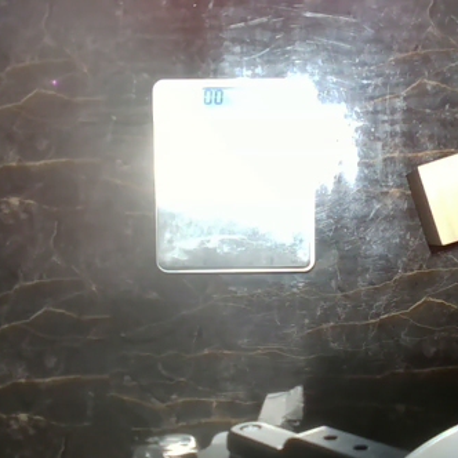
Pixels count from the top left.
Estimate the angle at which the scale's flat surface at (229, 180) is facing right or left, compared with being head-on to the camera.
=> Left by 6 deg.
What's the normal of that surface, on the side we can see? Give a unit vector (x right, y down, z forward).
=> [-0.10, -0.07, -0.99]
